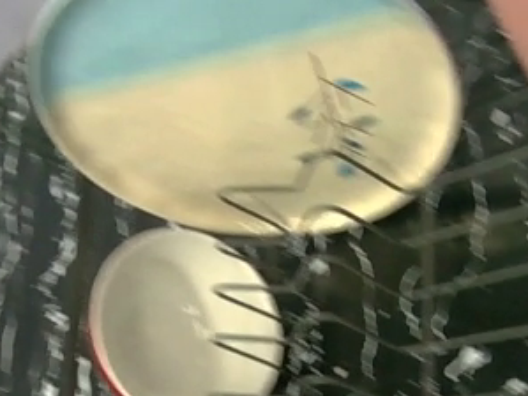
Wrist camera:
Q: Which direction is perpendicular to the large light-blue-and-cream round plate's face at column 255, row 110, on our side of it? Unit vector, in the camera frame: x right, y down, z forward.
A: (-0.10, 0.83, -0.56)
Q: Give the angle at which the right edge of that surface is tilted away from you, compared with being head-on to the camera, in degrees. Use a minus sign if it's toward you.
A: -9
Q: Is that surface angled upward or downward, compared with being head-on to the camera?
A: downward
